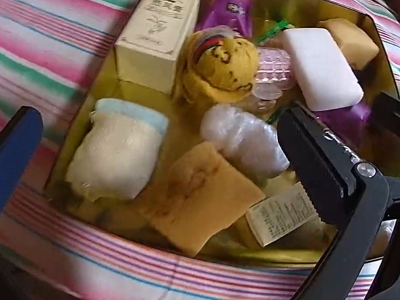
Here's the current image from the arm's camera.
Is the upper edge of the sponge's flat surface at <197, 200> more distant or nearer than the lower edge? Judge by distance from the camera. More distant.
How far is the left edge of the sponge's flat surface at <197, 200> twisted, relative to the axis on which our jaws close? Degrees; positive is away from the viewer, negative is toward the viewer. 10
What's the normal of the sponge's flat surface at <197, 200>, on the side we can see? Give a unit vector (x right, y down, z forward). [-0.04, -0.33, -0.94]
